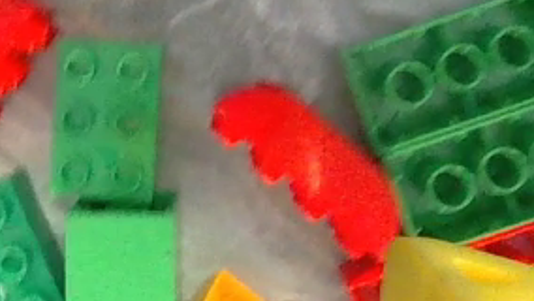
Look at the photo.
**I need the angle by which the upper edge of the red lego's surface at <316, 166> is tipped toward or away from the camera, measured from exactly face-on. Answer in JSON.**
{"direction": "toward", "degrees": 11}

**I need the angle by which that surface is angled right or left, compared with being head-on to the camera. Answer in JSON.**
{"direction": "right", "degrees": 6}

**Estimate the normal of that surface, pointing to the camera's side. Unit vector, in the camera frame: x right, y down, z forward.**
x=0.04, y=0.17, z=-0.98

